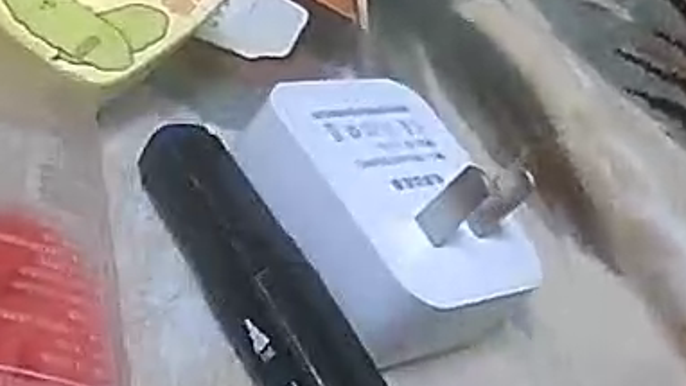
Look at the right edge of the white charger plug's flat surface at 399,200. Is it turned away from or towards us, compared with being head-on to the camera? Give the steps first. Normal (right, down, forward): [0.51, -0.63, -0.59]
Result: away from us
